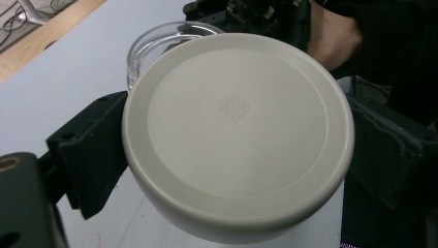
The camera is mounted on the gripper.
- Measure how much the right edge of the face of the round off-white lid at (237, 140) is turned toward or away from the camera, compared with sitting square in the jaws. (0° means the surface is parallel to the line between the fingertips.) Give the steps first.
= Normal (right, down, forward): [-0.01, -0.47, -0.88]
Line between the fingertips: [1.00, 0.00, 0.00]
Result: 0°
